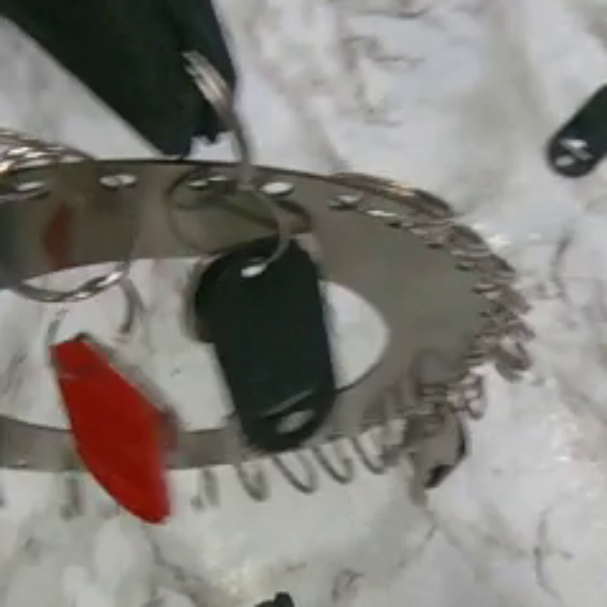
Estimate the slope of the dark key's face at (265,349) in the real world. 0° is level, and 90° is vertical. 59°
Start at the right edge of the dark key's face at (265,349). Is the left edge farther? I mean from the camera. no
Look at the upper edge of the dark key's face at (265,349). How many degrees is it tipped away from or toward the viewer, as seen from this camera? 25° toward
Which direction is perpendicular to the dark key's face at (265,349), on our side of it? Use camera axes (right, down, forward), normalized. x=0.22, y=0.38, z=-0.90
